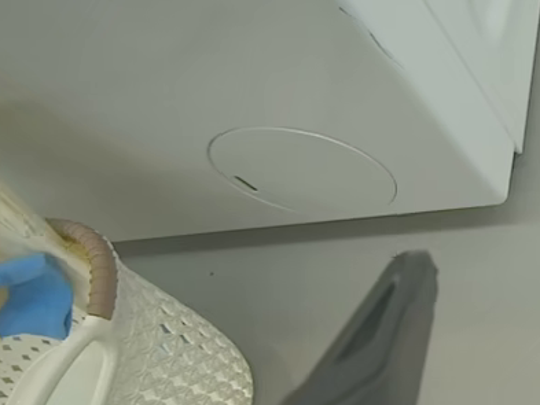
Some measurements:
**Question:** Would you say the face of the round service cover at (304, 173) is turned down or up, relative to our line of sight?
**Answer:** Down

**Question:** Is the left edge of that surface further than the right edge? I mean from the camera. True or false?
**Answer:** True

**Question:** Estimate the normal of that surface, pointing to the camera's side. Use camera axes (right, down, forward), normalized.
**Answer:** (-0.26, 0.88, -0.41)

